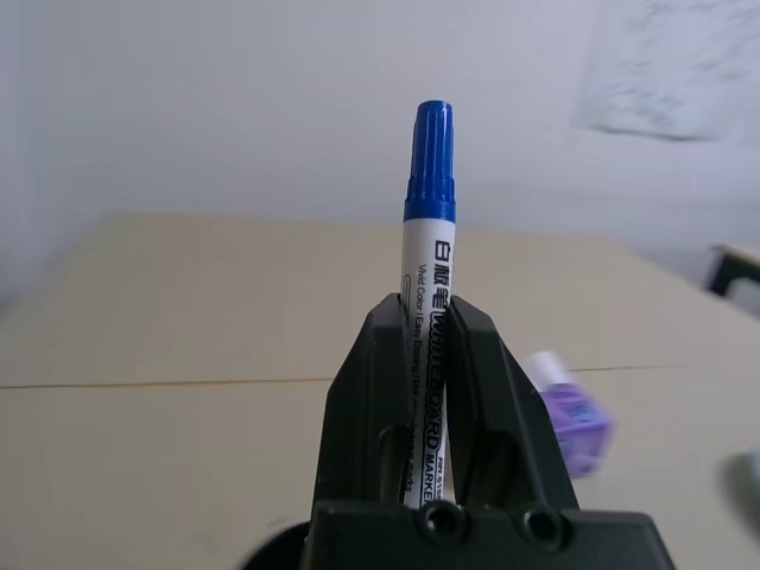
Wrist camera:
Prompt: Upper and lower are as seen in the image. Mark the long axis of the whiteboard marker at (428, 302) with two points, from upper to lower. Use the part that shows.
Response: (429, 101) and (427, 508)

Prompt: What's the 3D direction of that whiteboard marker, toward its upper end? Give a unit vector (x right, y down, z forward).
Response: (0.01, -0.99, 0.10)

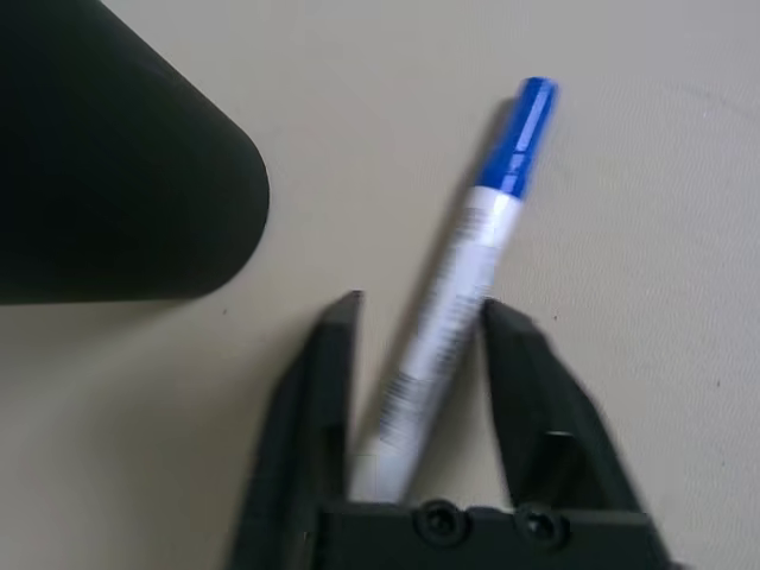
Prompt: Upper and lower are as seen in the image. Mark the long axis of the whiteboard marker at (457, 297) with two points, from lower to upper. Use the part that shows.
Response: (368, 507) and (547, 79)

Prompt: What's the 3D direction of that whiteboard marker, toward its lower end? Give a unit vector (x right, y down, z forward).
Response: (-0.37, 0.92, 0.08)

